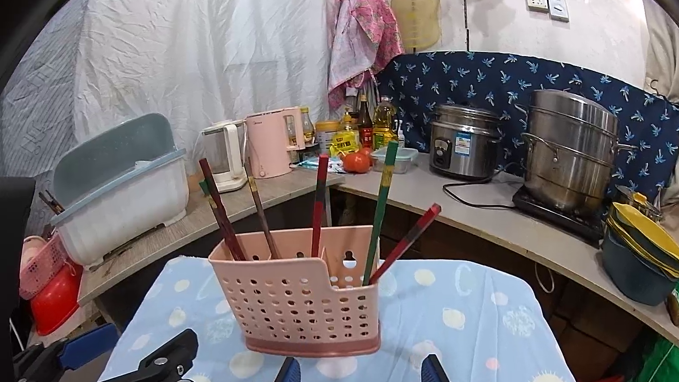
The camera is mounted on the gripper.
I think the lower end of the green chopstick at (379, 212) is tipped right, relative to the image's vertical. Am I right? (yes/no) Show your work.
Ends: lower (365, 285); upper (394, 140)
Result: no
